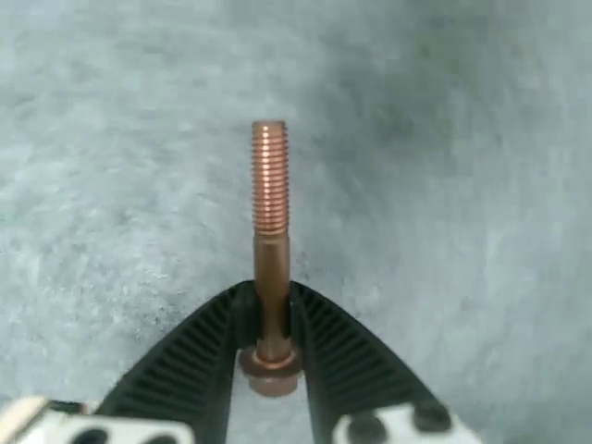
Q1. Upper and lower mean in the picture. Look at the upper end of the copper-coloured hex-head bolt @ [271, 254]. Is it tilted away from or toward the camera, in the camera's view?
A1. toward

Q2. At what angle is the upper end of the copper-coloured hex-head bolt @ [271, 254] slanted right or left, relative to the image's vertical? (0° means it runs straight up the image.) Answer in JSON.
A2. {"direction": "left", "degrees": 1}

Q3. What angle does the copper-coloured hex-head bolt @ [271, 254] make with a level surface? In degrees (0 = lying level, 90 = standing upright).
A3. 3 degrees

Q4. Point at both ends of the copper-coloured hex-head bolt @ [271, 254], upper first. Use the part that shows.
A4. [269, 120] and [273, 395]

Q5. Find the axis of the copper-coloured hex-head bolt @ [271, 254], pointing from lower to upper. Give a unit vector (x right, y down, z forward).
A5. (0.01, -0.94, -0.35)

